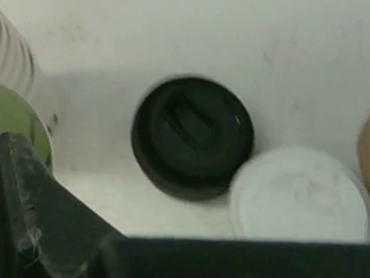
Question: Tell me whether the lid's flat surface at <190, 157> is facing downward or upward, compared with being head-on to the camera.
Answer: up

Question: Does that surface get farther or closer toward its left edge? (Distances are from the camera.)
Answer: closer

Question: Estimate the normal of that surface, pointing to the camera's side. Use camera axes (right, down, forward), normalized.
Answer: x=0.16, y=-0.19, z=-0.97

